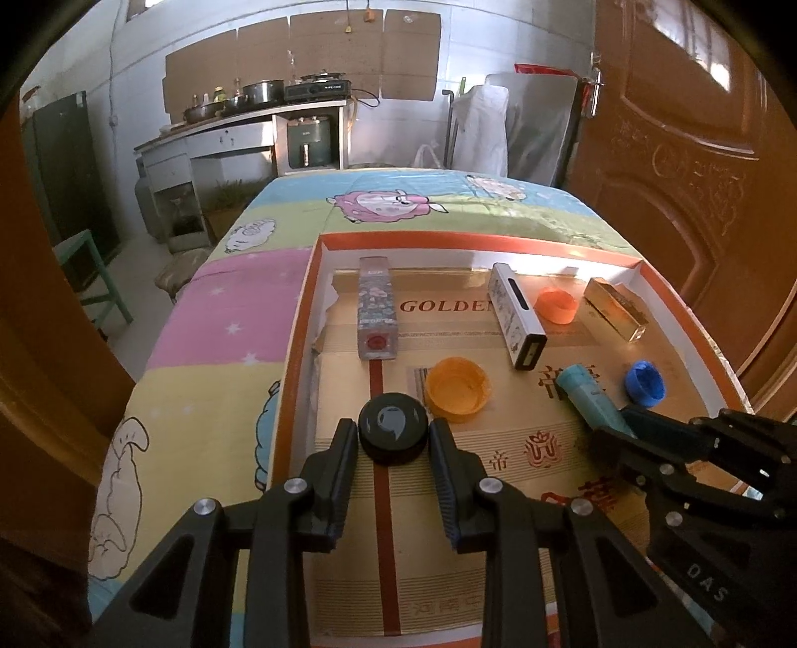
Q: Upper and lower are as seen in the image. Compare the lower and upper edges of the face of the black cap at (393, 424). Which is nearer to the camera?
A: lower
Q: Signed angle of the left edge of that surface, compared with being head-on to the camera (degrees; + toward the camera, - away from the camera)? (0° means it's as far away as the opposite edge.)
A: 2
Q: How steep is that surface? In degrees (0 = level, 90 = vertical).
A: 7 degrees
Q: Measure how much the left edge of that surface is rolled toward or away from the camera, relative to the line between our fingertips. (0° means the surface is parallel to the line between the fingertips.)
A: 1 degree toward
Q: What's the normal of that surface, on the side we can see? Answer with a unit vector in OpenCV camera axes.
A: x=0.05, y=-0.65, z=-0.76
